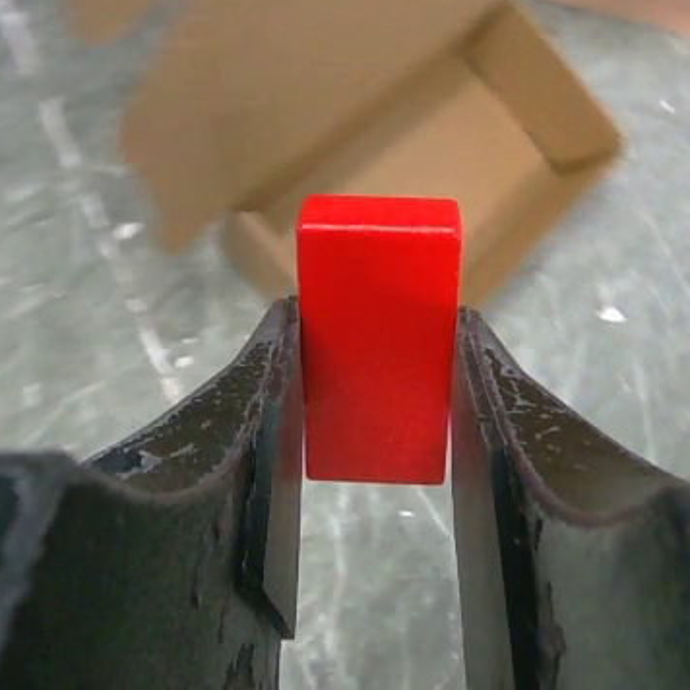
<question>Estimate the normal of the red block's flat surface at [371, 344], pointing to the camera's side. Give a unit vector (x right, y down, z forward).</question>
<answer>(-0.05, 0.53, -0.85)</answer>
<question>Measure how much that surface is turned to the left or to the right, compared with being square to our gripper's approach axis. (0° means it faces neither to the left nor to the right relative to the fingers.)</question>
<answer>Right by 1 degree</answer>
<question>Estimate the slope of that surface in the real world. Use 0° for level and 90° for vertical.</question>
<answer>44 degrees</answer>
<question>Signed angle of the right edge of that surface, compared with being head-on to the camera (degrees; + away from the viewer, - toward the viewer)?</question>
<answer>-2</answer>
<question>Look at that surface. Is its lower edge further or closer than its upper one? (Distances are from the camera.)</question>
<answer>Further</answer>
